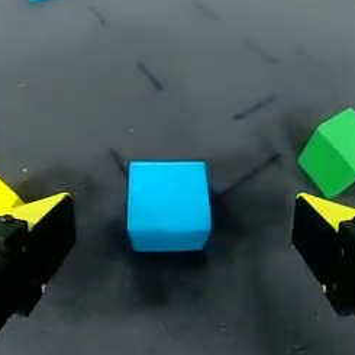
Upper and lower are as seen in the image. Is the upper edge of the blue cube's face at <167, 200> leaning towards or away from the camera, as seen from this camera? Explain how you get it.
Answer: Normal (right, down, forward): (0.04, -0.47, -0.88)
Result: Away from the camera.
